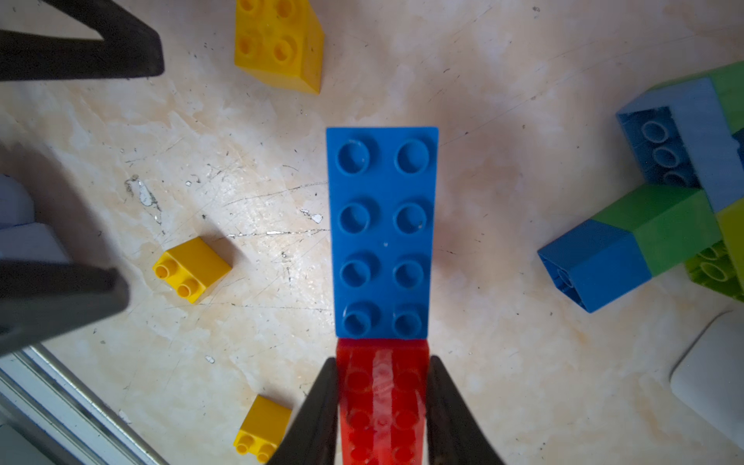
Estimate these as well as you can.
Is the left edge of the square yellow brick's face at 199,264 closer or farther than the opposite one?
closer
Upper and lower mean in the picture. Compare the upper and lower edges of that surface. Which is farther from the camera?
upper
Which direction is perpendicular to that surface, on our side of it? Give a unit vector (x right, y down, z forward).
(0.72, -0.66, -0.23)
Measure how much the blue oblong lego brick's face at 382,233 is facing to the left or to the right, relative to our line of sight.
1° left
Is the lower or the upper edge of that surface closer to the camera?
upper
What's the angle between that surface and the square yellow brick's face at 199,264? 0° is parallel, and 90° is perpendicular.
89°
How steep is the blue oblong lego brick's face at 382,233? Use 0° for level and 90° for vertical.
1°
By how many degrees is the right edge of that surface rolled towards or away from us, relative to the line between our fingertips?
2° towards
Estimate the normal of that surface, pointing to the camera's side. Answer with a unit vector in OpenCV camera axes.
(-0.05, 0.25, -0.97)
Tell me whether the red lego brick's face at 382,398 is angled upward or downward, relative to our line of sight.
down
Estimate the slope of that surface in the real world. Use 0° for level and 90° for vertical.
1°
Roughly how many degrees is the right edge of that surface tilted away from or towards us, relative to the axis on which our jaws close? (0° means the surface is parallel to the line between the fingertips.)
1° towards
